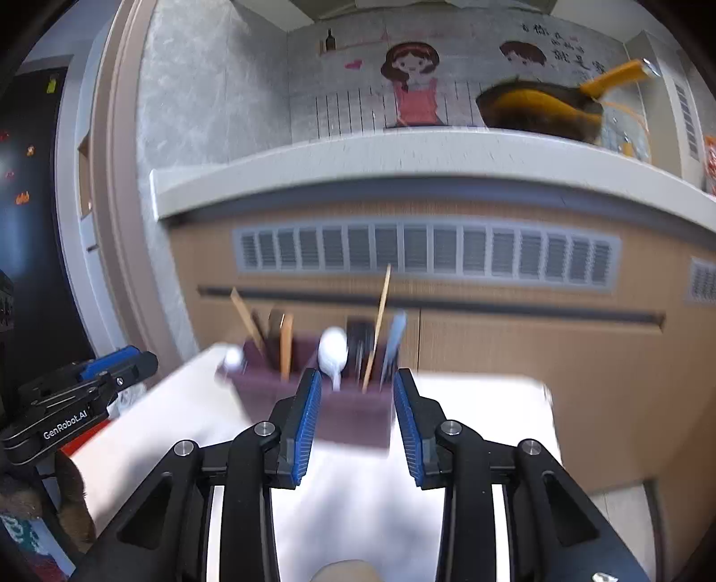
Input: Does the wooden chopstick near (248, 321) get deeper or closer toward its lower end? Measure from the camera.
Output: closer
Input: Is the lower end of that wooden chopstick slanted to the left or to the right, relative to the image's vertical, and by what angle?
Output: to the right by 27 degrees
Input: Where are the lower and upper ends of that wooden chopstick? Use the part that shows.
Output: (265, 353) and (232, 289)
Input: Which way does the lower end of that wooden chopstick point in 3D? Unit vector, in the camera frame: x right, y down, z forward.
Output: [0.54, 0.82, -0.20]
